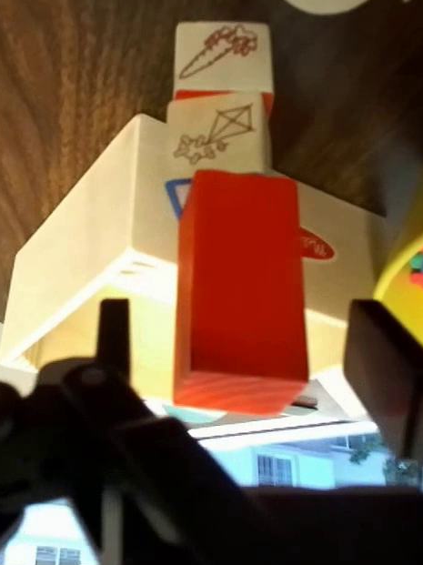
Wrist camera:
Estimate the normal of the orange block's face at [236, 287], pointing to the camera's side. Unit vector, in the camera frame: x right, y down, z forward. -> [0.17, -0.45, -0.88]
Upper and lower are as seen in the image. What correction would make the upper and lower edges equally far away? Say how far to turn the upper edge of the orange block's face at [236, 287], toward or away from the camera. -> Turn it 27° toward the camera.
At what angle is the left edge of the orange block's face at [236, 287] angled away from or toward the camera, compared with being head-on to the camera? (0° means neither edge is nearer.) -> 13° toward the camera.
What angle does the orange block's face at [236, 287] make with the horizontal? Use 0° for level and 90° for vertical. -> 89°.
